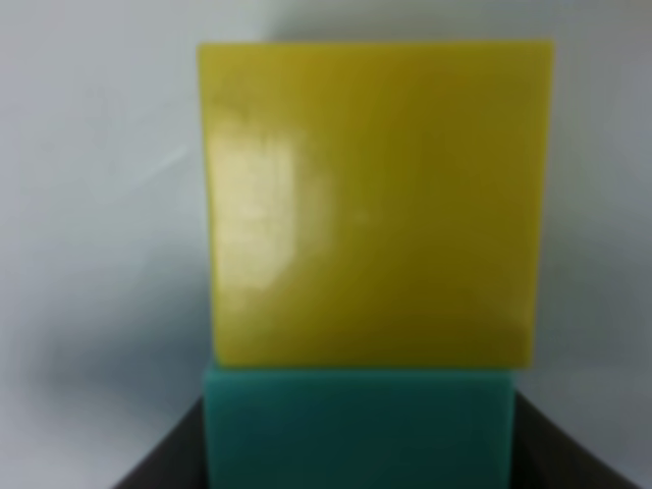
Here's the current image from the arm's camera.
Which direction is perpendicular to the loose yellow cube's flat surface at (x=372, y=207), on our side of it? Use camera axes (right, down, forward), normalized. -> x=-0.06, y=0.21, z=-0.97
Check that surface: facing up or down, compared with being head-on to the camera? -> Down
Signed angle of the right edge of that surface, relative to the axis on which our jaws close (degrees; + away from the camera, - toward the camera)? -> -5
